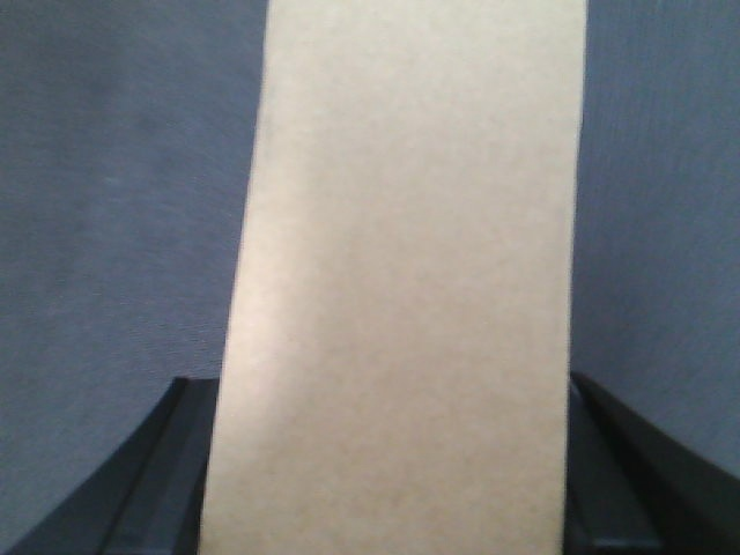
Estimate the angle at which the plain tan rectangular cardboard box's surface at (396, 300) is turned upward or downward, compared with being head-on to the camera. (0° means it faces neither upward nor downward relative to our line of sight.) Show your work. Normal (right, down, forward): x=-0.02, y=-0.06, z=-1.00
Result: up by 1 deg
